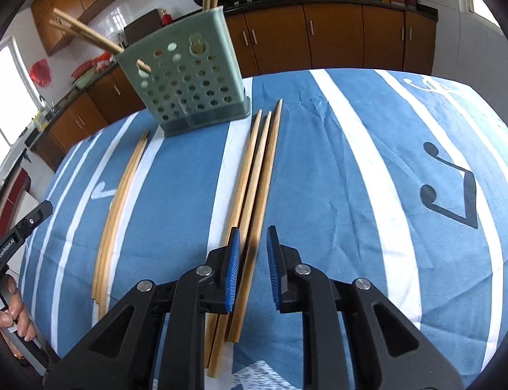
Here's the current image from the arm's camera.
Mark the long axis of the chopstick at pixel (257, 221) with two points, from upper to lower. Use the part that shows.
(280, 98) and (232, 342)
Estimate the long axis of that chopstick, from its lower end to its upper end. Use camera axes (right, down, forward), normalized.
[0.18, -0.85, 0.49]
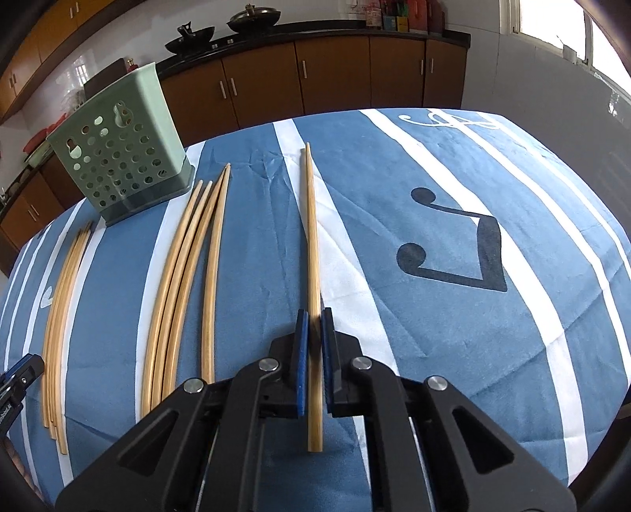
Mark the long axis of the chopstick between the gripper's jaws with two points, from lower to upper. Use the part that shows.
(318, 451) and (309, 142)
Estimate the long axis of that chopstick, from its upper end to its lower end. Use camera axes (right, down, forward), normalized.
[0.03, 0.78, -0.62]
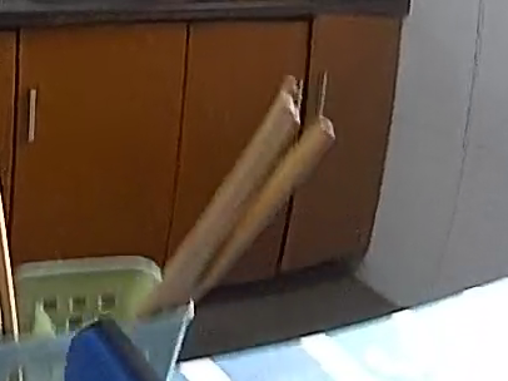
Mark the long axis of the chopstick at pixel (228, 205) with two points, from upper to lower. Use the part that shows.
(302, 83) and (146, 322)
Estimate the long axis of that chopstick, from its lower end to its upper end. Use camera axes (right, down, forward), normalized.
[0.53, -0.76, -0.36]
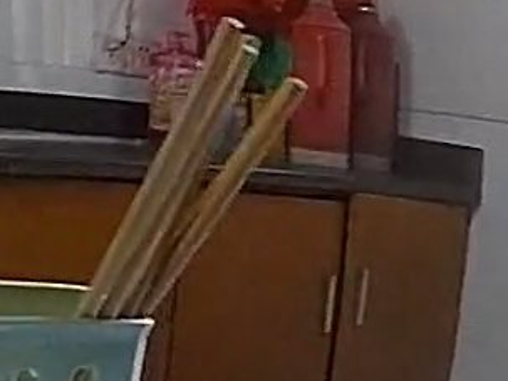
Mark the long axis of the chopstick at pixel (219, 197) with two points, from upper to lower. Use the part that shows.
(297, 78) and (137, 314)
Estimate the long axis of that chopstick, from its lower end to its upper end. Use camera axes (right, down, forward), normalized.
[0.60, -0.80, -0.05]
